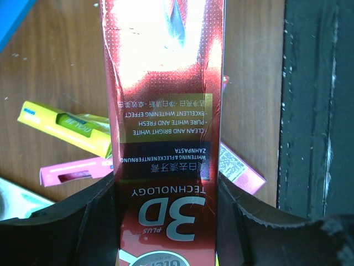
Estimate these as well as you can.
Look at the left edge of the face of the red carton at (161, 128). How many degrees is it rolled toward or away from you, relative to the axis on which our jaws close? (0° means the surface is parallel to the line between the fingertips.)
toward by 2 deg

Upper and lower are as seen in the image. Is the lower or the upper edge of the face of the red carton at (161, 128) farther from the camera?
lower

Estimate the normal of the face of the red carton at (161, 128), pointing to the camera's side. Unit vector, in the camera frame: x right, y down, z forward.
[0.03, 0.17, -0.98]

